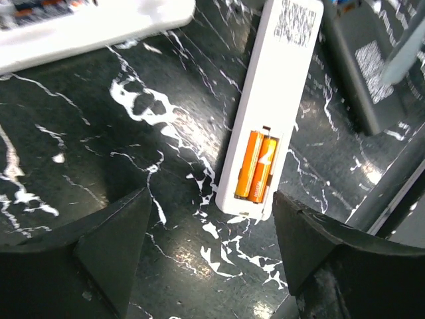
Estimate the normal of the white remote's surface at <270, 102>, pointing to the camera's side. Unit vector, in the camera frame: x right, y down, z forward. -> (0.21, 0.11, -0.97)
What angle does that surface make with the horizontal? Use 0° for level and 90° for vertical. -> 1°
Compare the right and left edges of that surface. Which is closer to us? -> Left
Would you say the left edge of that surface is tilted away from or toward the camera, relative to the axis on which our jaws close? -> Toward
